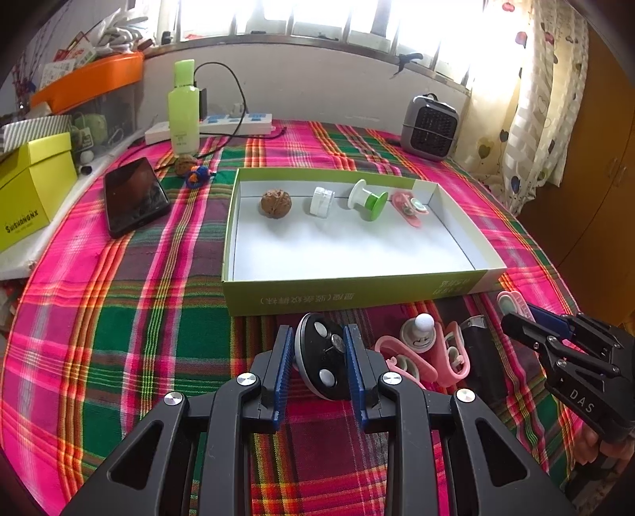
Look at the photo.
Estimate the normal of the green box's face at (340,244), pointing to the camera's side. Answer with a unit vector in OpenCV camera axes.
(0.15, -0.68, -0.72)
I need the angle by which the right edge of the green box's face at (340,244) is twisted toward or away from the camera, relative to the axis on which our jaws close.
Away from the camera by 8 deg
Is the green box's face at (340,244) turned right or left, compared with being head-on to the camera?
Right
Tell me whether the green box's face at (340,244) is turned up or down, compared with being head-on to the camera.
Up
